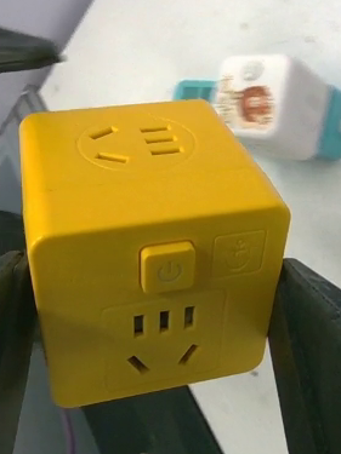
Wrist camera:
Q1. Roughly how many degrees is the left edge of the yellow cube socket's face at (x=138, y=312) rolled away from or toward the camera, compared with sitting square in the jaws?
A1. Toward by 12 degrees

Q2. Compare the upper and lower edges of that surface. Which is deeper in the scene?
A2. Lower

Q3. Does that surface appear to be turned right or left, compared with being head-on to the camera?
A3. Right

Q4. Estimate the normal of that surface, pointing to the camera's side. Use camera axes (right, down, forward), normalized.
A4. [0.22, 0.54, -0.81]

